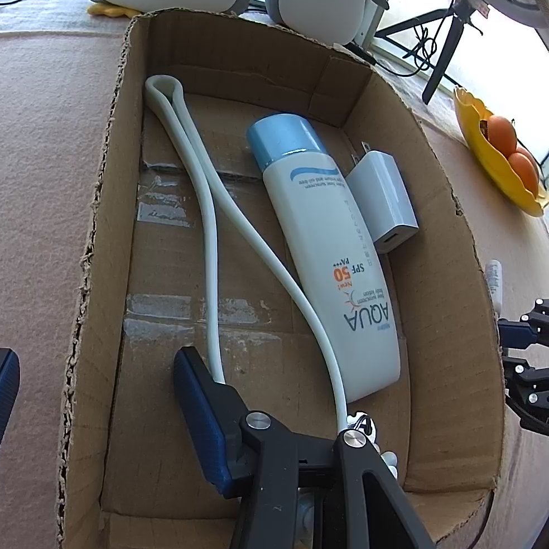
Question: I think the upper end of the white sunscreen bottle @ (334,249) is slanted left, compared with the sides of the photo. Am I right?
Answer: yes

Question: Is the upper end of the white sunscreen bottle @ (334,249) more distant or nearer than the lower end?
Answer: more distant

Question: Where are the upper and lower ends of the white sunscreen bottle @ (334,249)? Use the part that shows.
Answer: (268,115) and (374,393)

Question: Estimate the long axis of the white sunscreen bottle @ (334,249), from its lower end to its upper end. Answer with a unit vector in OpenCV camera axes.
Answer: (-0.31, -0.92, 0.25)

